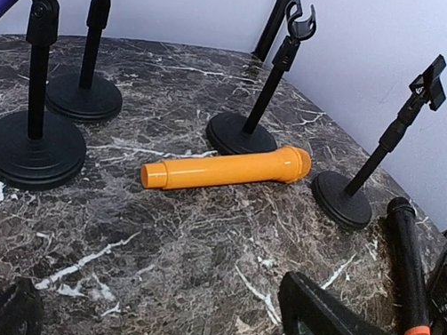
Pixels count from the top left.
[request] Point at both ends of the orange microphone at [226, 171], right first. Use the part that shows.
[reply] [311, 162] and [141, 177]
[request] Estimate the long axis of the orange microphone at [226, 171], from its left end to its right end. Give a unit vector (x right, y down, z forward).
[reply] x=0.84, y=-0.06, z=0.54
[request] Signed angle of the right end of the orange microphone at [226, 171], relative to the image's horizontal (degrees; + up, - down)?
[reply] 5
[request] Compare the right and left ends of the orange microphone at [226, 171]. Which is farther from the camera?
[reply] right
